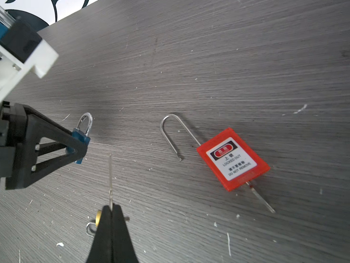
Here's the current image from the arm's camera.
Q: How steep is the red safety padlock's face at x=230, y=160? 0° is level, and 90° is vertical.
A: 2°.
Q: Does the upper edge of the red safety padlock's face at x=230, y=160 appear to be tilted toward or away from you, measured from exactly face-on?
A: Away.
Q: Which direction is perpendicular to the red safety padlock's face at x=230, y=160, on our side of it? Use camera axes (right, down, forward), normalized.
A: (-0.25, -0.33, -0.91)
